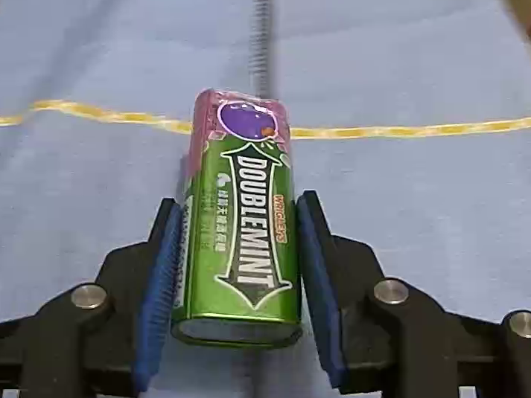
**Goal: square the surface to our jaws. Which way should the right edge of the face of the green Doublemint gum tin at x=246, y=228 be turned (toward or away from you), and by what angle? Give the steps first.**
Normal (right, down, forward): x=0.27, y=-0.51, z=-0.82
Line between the fingertips: x=1.00, y=-0.01, z=0.07
Result: turn it toward me by 13 degrees

